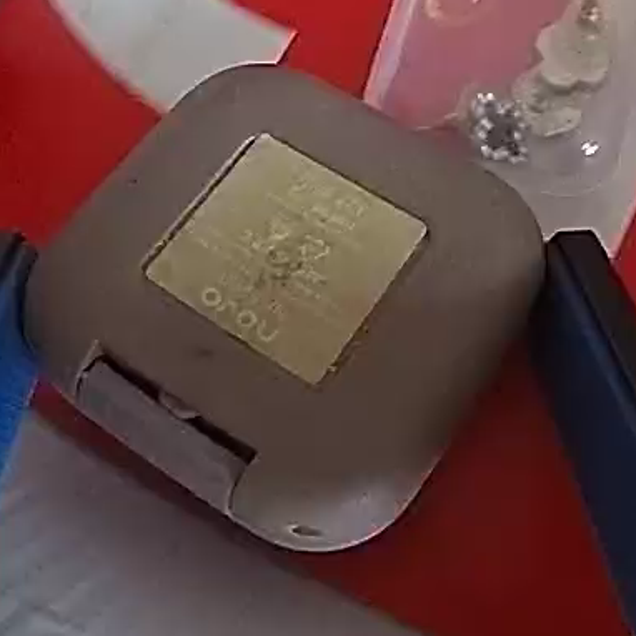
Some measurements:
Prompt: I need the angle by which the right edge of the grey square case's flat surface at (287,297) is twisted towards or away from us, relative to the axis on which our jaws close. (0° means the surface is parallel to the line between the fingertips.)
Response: 3° towards us.

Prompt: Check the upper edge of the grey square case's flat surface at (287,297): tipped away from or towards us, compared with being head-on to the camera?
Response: Away from us.

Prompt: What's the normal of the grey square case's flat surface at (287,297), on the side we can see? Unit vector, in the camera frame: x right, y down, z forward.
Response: x=-0.01, y=-0.36, z=-0.93

